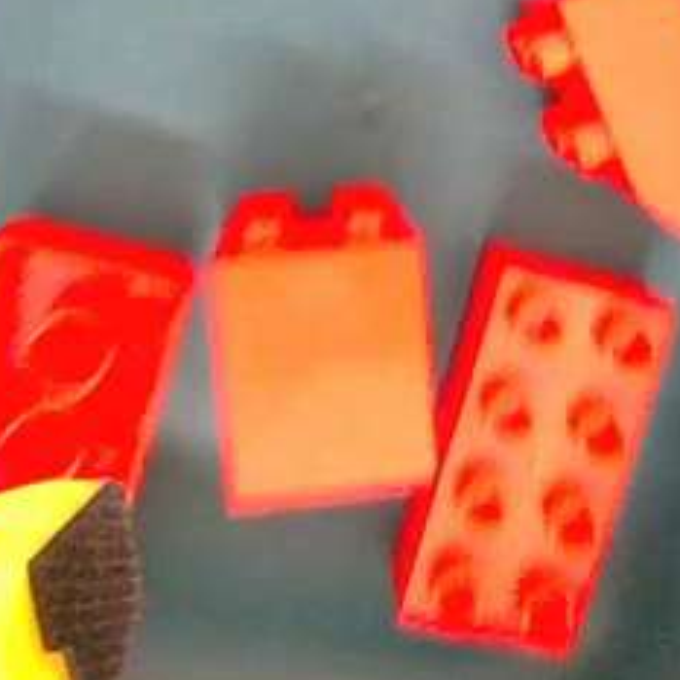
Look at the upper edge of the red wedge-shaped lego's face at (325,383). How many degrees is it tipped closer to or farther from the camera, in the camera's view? 18 deg closer
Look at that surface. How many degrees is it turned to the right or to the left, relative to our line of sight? 3 deg right
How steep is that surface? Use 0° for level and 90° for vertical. 1 deg
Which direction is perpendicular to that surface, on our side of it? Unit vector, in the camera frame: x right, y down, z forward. x=0.05, y=0.28, z=-0.96
